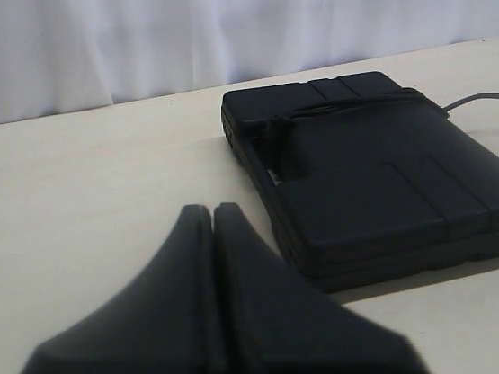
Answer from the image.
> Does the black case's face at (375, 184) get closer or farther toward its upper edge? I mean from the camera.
farther
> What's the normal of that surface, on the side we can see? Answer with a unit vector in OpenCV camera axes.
(-0.06, -0.74, -0.67)
